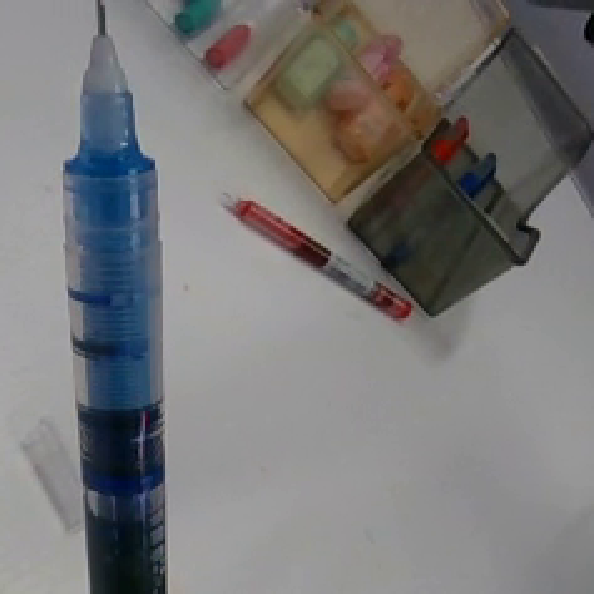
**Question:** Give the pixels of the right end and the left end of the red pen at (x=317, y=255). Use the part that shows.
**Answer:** (x=409, y=315) and (x=224, y=195)

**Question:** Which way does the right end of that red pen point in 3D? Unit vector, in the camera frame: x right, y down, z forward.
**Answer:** (0.78, 0.47, 0.41)

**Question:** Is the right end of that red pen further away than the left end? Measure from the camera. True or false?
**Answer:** True

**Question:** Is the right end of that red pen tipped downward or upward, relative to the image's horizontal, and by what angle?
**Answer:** 33 degrees down

